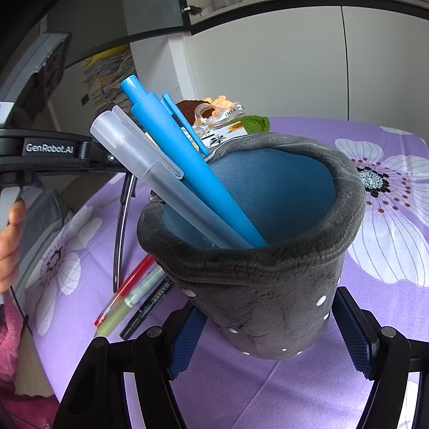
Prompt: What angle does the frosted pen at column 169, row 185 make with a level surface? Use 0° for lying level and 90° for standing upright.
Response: 65°

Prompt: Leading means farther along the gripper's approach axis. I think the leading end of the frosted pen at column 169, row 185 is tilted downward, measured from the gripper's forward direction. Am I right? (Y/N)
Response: Y

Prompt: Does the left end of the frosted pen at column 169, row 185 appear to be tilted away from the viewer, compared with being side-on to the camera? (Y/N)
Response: N

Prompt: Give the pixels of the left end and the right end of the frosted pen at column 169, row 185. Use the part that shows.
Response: column 101, row 113 and column 244, row 255

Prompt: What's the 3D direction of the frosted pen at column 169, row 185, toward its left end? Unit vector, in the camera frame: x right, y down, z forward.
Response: (-0.67, -0.64, -0.37)

